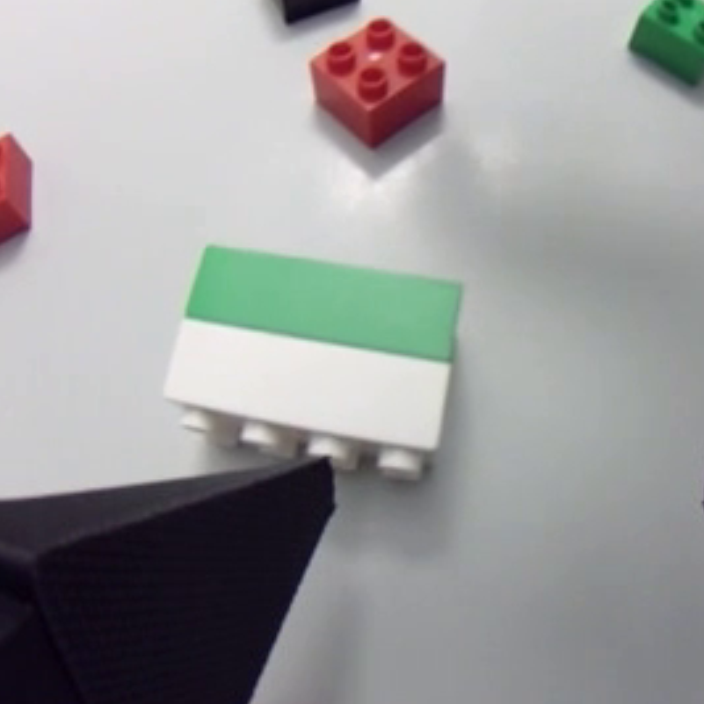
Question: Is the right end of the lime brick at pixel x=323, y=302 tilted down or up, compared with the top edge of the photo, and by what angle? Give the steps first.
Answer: Ends: right x=457, y=324; left x=190, y=280
Result: 9° down.

